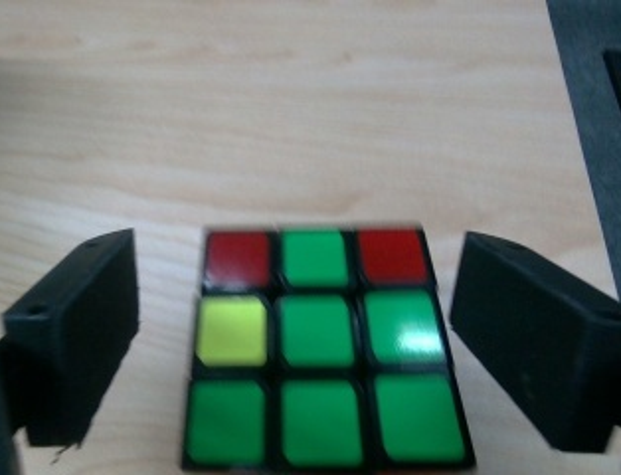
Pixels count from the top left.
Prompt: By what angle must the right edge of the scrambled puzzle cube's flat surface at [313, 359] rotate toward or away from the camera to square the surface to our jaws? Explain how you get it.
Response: Normal (right, down, forward): x=0.05, y=-0.55, z=-0.84
Line between the fingertips: x=0.99, y=0.01, z=0.14
Result: turn it 4° away from the camera

